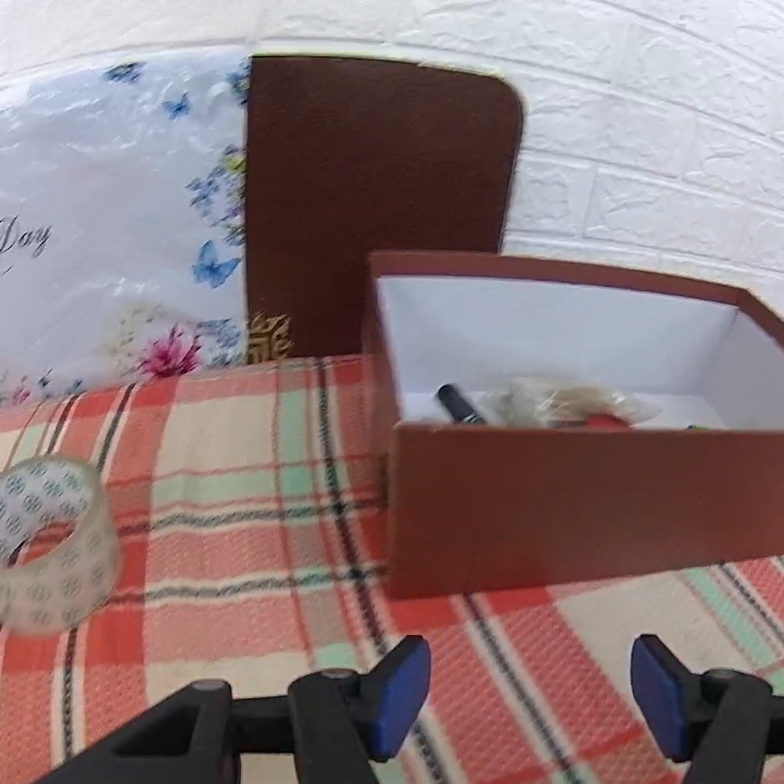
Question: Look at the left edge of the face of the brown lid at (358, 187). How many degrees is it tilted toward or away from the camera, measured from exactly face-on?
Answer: Toward the camera by 9 degrees.

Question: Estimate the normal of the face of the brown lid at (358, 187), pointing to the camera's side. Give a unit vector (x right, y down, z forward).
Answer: (0.22, 0.45, -0.87)

